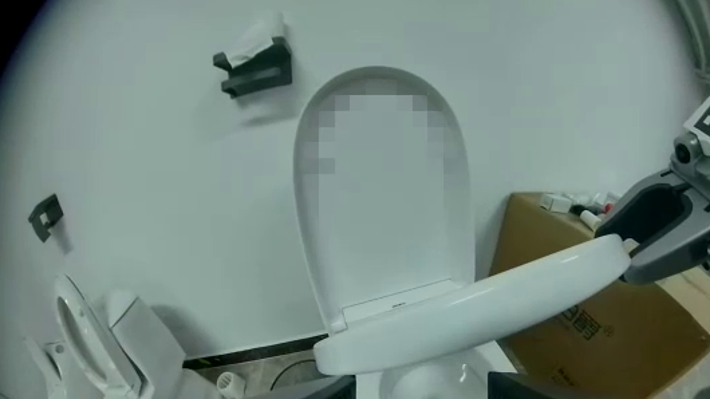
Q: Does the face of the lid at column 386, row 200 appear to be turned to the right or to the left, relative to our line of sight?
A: Right.
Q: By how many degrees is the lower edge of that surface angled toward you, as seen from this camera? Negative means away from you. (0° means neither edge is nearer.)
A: -4
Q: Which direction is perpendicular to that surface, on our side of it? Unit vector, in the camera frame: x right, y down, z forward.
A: (0.11, 0.06, -0.99)
